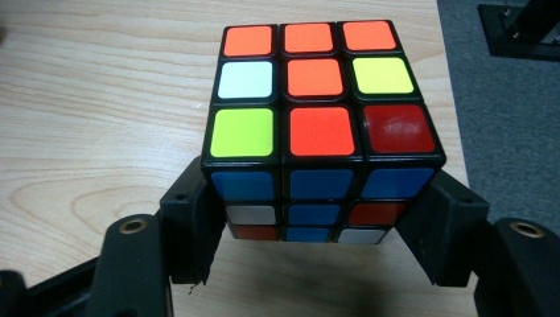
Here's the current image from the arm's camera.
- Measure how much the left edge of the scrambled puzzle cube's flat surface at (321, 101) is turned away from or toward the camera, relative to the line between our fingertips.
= away from the camera by 2°
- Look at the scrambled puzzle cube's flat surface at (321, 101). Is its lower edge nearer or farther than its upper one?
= nearer
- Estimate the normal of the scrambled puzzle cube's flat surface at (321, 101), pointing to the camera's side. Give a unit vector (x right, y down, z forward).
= (-0.03, -0.48, -0.88)
